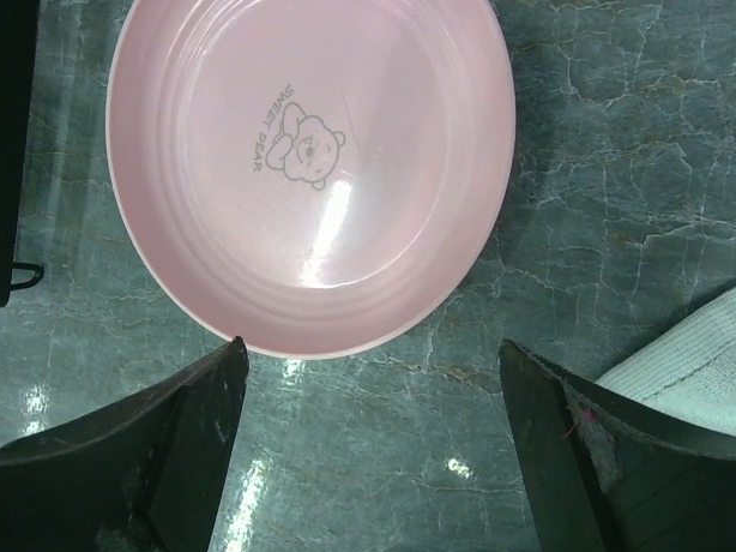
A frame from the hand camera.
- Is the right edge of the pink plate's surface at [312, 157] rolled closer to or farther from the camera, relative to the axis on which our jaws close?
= Closer.
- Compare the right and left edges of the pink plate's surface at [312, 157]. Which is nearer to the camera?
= Right.
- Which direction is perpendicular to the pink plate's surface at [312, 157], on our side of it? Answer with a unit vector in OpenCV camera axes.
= [-0.31, 0.15, -0.94]
